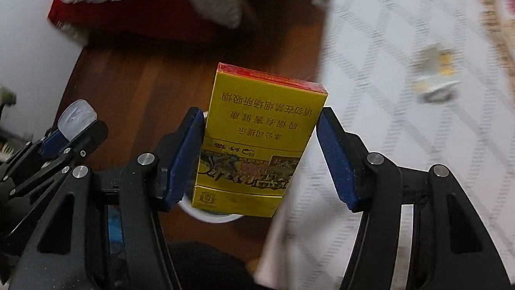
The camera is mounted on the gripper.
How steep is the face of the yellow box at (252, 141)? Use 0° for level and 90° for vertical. 50 degrees.
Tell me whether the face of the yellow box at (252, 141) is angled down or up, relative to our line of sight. Down.
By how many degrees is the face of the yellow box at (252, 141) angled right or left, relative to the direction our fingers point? 4 degrees right.
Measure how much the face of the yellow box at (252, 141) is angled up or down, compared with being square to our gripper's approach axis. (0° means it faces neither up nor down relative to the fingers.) 3 degrees up.
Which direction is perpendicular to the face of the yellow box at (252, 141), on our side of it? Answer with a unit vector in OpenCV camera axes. [0.07, 0.56, -0.82]
